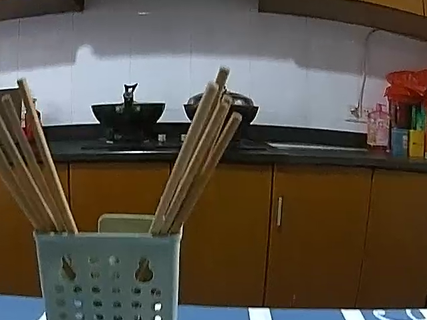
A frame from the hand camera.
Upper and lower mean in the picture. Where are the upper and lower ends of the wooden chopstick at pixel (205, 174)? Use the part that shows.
(238, 112) and (172, 236)
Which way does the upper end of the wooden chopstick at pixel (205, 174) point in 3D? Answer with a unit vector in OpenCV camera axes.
[0.43, -0.81, -0.40]
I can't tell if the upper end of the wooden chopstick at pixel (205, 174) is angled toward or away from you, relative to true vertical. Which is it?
Toward me.
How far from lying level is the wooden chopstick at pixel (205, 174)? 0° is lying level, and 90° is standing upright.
59 deg.
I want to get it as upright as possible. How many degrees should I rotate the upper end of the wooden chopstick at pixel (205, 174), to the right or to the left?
Turn it 24 deg to the left.
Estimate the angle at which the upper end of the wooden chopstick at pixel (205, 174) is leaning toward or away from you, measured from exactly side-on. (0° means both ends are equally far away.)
27 deg toward me.
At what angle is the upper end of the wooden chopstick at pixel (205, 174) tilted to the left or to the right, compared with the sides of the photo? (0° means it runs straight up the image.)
28 deg to the right.
